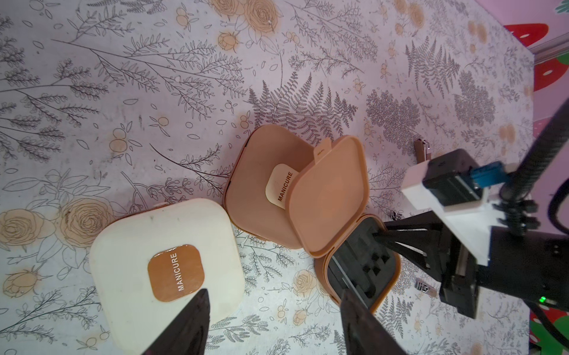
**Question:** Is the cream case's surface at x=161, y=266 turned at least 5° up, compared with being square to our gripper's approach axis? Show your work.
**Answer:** Normal (right, down, forward): [0.39, -0.02, -0.92]
Fingers: [-0.03, -0.43, 0.90]
Result: Yes

